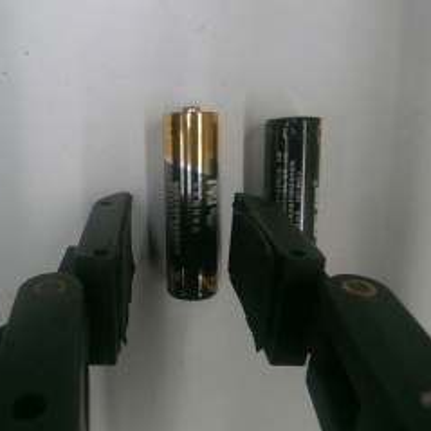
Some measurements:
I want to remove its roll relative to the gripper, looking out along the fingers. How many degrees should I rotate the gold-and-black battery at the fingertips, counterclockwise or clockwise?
Turn it 2° clockwise.
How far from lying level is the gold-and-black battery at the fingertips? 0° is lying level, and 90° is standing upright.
0°.
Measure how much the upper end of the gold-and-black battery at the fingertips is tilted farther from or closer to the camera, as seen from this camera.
10° closer to the camera.
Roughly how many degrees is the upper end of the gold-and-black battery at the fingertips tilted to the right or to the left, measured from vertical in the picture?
1° to the left.
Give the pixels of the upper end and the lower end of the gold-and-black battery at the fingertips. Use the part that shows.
(x=189, y=107) and (x=192, y=300)
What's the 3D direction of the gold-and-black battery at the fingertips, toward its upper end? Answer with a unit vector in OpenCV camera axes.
(0.00, -0.98, -0.19)
